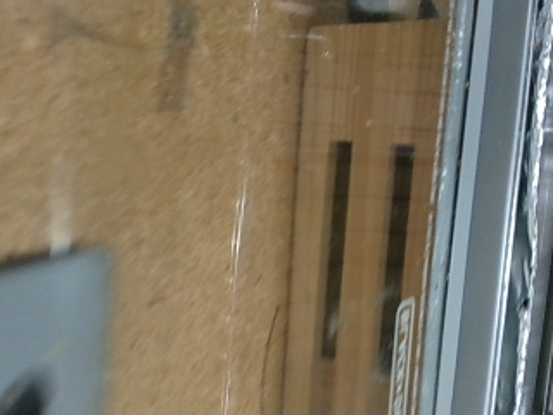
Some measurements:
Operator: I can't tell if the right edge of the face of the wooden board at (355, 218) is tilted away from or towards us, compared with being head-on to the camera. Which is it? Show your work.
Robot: Normal (right, down, forward): x=-0.49, y=0.09, z=-0.87
Result: Towards us
